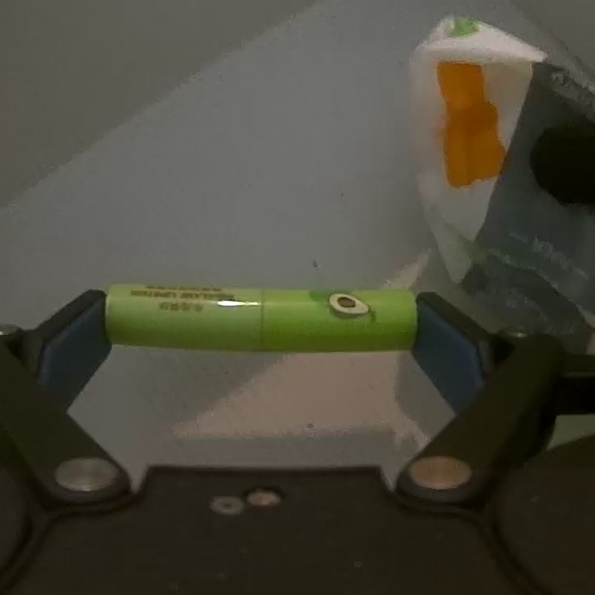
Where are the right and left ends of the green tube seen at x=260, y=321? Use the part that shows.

x=416, y=320 and x=105, y=315

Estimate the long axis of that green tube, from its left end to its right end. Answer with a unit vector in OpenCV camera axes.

(1.00, 0.01, 0.07)

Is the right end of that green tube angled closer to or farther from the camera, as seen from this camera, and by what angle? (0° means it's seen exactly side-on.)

Farther by 1 deg.

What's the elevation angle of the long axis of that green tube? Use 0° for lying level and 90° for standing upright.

2 deg.

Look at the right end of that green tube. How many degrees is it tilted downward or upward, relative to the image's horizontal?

Down by 1 deg.

